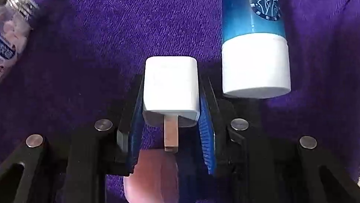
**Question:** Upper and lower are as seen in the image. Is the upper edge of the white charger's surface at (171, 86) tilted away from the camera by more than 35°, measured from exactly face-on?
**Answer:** Nope.

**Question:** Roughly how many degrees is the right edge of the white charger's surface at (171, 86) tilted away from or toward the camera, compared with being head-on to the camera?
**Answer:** Toward by 4°.

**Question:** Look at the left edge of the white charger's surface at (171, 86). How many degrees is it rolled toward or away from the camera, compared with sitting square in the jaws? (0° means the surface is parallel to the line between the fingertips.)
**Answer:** Away by 4°.

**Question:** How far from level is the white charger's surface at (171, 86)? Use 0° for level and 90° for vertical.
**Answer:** 9°.

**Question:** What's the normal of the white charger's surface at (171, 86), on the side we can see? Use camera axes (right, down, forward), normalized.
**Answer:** (-0.03, -0.28, -0.96)

